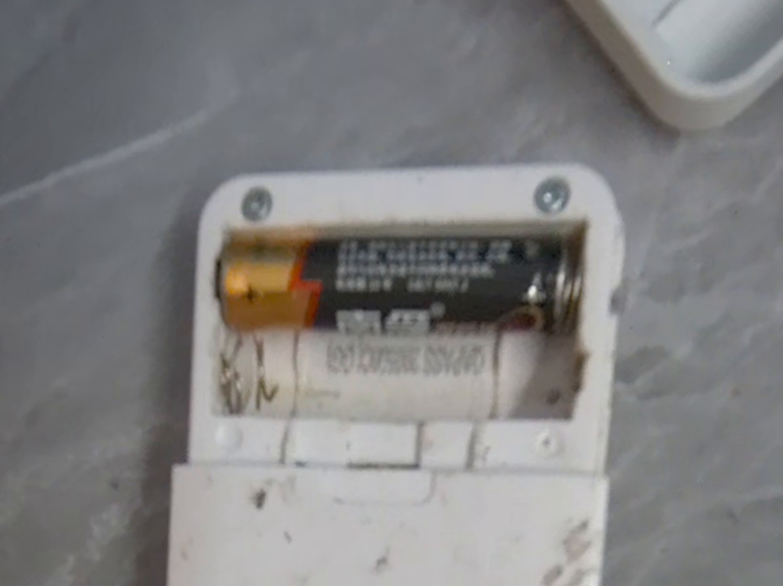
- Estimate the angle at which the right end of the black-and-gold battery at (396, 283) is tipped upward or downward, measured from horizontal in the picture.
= 0°
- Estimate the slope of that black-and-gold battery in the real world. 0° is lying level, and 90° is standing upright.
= 1°
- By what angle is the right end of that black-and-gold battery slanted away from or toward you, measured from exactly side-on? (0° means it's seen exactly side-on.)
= 6° toward
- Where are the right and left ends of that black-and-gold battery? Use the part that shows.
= (582, 282) and (216, 284)
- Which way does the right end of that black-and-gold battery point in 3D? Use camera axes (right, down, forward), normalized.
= x=0.99, y=0.02, z=-0.11
